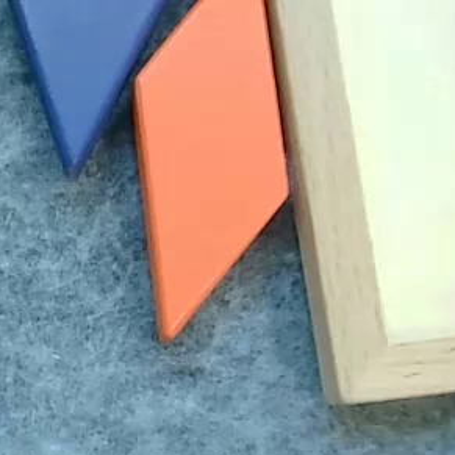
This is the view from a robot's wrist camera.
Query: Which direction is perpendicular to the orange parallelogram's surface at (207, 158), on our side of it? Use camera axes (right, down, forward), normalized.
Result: [0.26, -0.26, -0.93]
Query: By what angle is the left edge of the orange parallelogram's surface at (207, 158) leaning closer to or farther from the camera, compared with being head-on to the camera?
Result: 14° closer.
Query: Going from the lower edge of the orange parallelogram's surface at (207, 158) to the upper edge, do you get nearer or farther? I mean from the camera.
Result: Farther.
